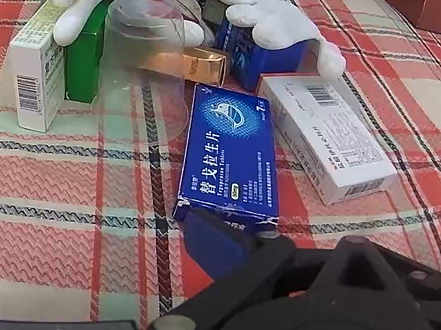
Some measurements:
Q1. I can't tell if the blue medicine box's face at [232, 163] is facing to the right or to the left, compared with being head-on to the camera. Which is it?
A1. Right.

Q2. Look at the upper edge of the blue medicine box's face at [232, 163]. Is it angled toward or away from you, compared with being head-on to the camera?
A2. Away.

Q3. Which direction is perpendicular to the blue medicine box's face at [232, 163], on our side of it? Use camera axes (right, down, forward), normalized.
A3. [0.27, -0.69, -0.67]

